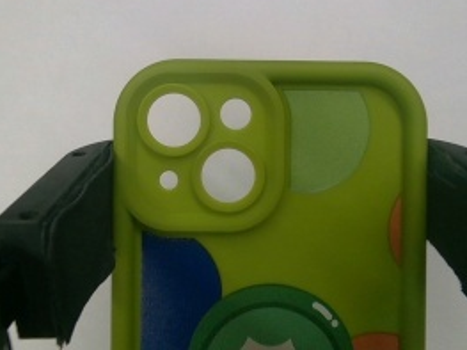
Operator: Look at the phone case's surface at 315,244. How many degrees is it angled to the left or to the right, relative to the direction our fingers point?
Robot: 0 degrees
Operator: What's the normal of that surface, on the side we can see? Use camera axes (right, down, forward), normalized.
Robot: (0.01, 0.06, -1.00)
